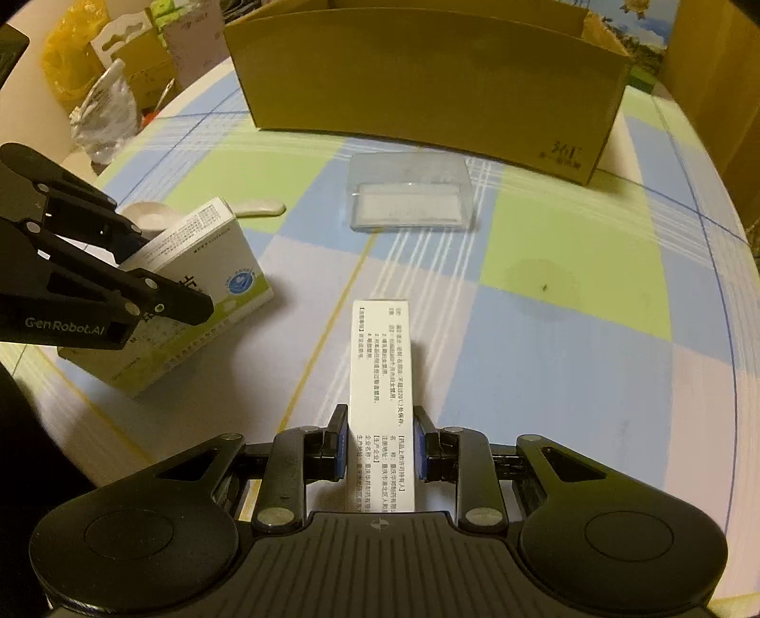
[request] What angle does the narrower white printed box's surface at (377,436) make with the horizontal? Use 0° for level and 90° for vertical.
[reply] 5 degrees
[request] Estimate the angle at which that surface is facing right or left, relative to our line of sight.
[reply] 1 degree left
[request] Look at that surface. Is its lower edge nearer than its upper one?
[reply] yes
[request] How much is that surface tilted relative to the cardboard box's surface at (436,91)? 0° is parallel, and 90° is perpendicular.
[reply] 83 degrees
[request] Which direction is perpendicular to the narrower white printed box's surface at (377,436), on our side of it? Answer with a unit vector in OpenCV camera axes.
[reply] (-0.01, -0.56, -0.83)
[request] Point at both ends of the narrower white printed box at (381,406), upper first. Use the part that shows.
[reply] (384,298) and (378,512)
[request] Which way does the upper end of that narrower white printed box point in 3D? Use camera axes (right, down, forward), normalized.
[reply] (0.03, -0.83, 0.55)
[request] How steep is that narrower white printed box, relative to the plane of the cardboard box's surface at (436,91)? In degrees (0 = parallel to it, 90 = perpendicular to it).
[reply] 71 degrees
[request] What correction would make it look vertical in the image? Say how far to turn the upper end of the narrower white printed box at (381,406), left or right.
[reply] turn it 2 degrees left
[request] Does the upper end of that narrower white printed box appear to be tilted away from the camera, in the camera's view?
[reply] yes
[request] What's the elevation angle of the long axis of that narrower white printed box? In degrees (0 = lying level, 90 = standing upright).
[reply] 3 degrees
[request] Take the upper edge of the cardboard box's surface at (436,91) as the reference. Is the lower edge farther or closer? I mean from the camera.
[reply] farther
